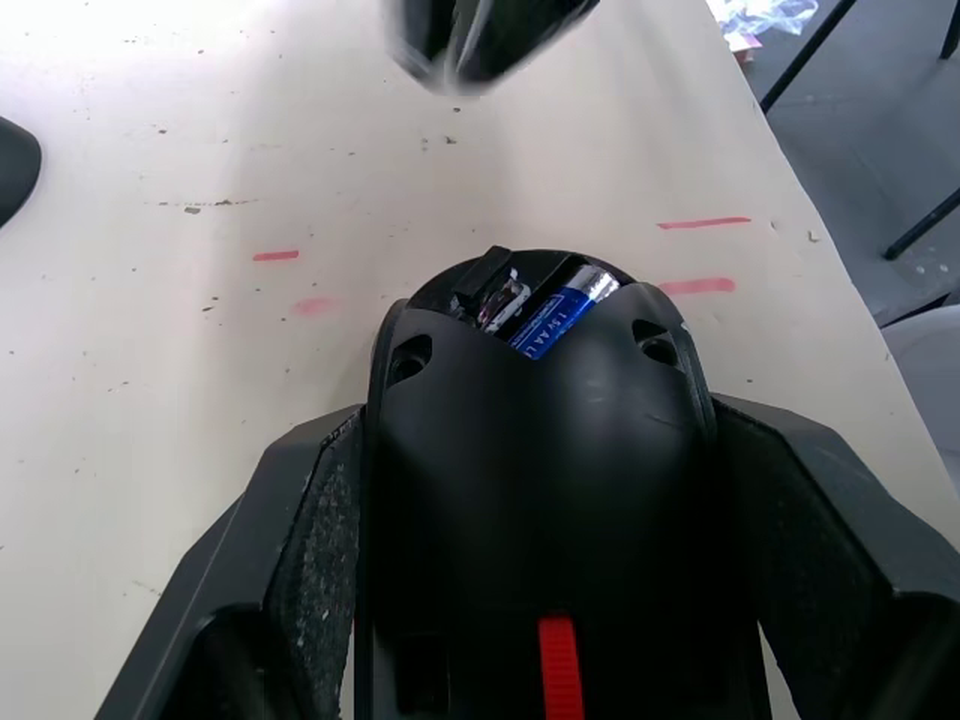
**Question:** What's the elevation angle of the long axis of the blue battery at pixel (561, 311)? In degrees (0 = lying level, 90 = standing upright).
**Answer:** 11°

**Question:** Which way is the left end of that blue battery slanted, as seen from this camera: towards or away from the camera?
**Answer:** towards the camera

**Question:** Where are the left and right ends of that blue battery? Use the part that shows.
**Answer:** (518, 353) and (605, 268)

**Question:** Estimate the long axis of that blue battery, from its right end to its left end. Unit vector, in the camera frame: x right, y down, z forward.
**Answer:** x=-0.61, y=0.57, z=-0.55

